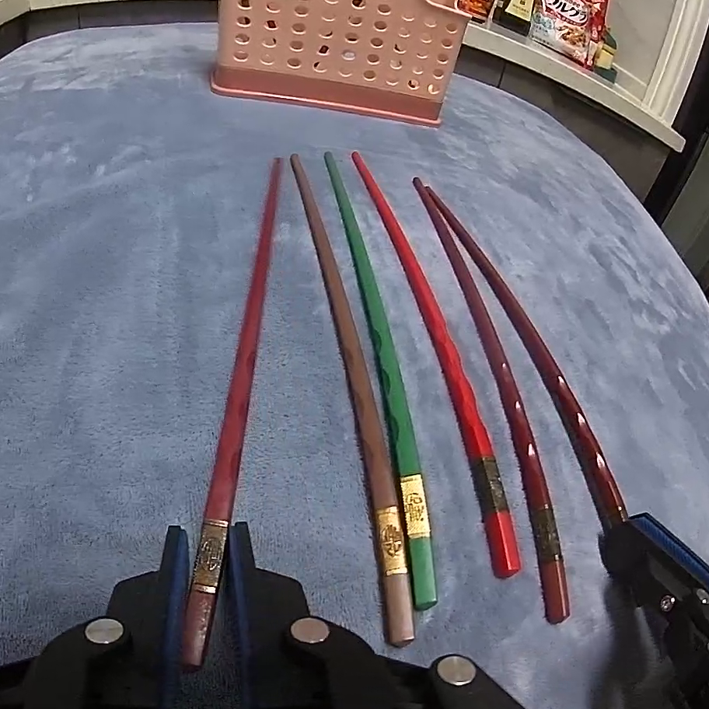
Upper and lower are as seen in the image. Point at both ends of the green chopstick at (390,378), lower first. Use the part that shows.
(425,609) and (325,153)
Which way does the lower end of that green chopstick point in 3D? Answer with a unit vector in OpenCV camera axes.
[0.14, 0.77, -0.62]
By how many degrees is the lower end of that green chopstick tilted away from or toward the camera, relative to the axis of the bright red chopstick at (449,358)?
Toward by 2°
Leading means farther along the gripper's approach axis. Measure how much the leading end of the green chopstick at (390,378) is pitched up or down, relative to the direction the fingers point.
Up by 42°
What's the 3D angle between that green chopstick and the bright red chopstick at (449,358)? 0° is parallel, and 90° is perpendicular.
3°
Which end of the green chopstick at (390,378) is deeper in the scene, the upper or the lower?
Upper
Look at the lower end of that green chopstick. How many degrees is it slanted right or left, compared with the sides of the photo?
Right by 12°
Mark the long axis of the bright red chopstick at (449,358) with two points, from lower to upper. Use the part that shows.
(509,576) and (353,152)
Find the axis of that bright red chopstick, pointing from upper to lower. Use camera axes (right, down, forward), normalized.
[0.19, 0.78, -0.60]
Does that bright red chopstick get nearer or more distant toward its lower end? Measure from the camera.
Nearer
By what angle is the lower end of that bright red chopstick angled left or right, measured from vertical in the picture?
Right by 20°
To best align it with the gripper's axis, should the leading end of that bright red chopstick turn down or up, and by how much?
Turn it down by 43°
